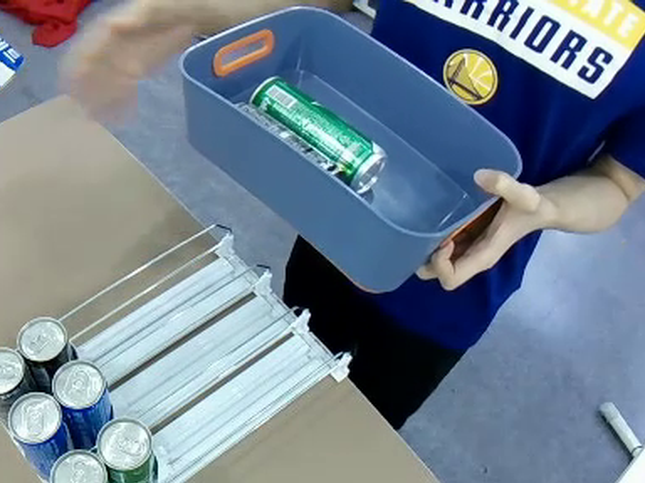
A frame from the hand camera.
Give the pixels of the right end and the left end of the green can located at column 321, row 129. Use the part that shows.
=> column 380, row 177 and column 261, row 84
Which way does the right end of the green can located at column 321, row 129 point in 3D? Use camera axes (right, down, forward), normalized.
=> x=0.71, y=0.65, z=-0.25
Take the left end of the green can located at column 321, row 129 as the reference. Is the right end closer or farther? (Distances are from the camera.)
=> Closer.
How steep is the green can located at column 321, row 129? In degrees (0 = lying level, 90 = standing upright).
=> 3°.
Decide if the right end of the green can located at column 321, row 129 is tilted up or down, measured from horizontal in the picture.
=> Down.
